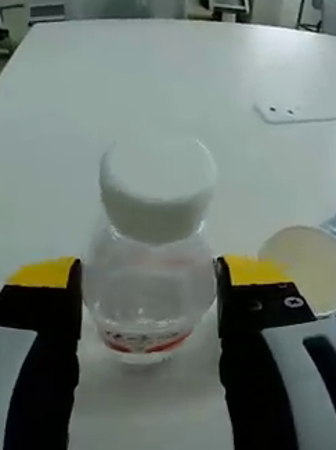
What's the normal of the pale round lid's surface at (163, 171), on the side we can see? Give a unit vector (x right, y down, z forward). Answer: [0.08, -0.41, -0.91]
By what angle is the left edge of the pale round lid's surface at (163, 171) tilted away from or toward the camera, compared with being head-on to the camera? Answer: toward the camera by 4 deg
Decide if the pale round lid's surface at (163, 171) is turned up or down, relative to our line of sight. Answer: up
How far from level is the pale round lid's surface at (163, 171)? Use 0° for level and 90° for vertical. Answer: 12 deg
